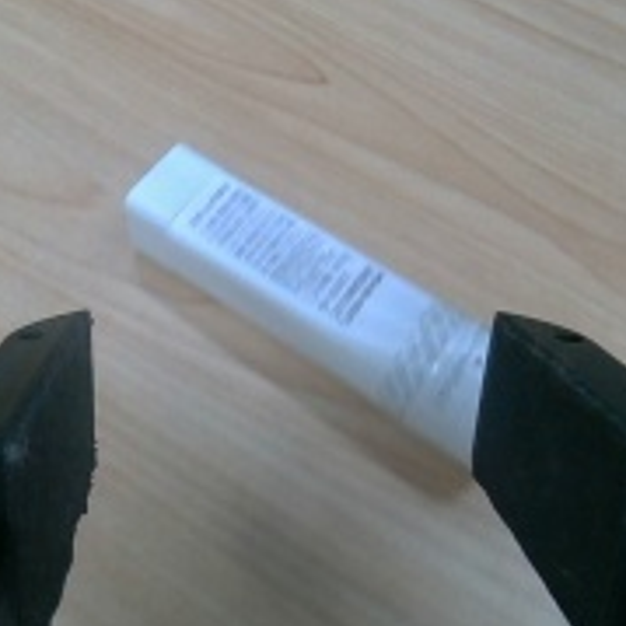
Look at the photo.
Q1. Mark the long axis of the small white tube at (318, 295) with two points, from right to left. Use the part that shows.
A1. (505, 421) and (139, 175)

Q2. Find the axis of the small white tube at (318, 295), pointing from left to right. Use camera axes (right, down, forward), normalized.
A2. x=0.80, y=0.55, z=-0.24

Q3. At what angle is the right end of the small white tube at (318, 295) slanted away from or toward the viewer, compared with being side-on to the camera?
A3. 15° toward

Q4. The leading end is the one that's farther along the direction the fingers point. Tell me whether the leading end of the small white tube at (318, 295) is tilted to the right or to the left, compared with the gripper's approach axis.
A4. left

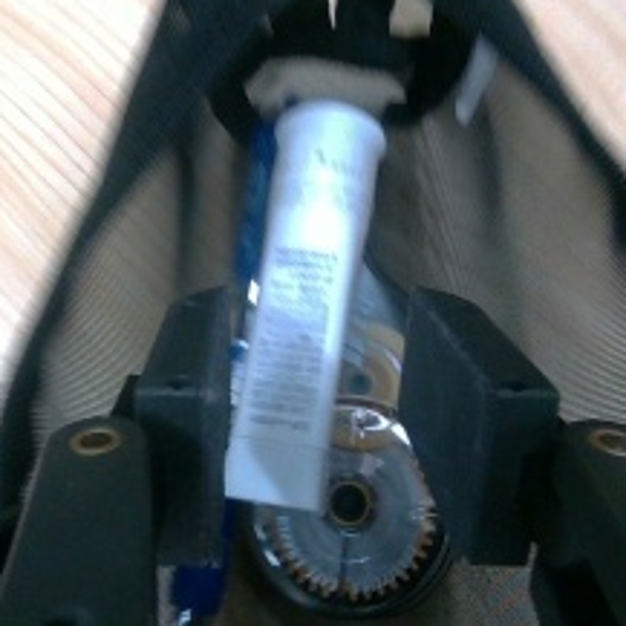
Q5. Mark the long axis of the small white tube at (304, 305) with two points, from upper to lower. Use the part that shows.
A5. (339, 102) and (269, 505)

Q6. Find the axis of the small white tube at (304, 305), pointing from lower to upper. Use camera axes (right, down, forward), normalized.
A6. x=0.16, y=-0.95, z=0.28

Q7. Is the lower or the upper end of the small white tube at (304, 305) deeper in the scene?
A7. upper

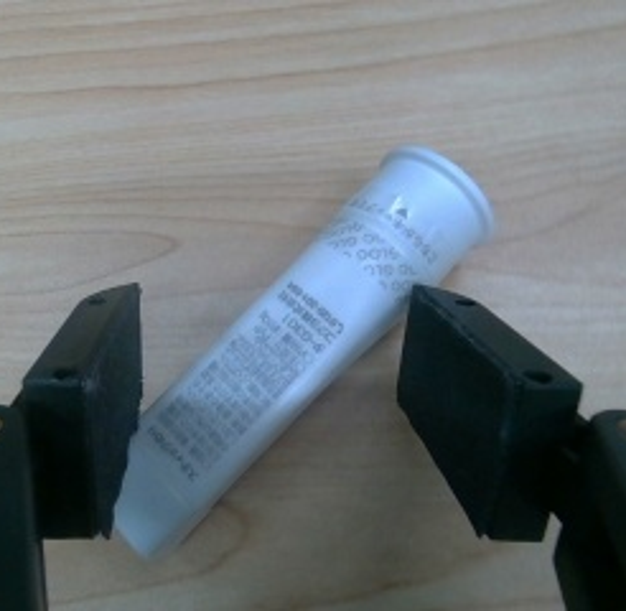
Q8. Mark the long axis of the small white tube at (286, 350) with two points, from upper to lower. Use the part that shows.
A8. (460, 169) and (114, 526)

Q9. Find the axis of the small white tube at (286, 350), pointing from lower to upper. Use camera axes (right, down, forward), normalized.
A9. x=0.68, y=-0.71, z=0.21

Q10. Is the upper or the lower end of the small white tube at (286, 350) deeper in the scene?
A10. upper

